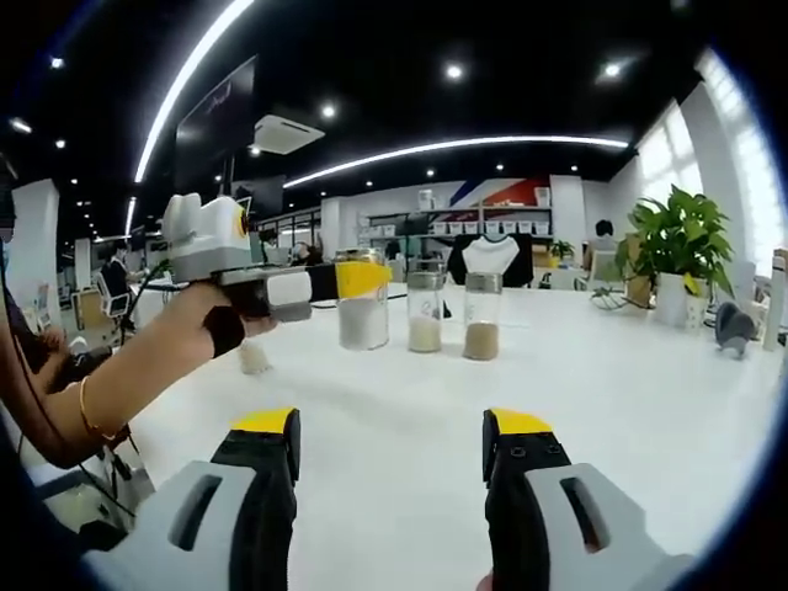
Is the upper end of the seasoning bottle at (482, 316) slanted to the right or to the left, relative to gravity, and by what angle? 0 degrees
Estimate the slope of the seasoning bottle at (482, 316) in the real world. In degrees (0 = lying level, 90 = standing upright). 90 degrees
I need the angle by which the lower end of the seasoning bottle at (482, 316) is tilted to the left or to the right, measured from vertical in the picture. to the left by 3 degrees
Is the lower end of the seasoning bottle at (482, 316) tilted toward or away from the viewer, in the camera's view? away from the viewer
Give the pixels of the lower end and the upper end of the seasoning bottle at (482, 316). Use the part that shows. (478, 360) and (483, 273)
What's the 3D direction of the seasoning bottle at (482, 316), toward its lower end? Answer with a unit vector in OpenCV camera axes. [0.02, 0.98, 0.17]
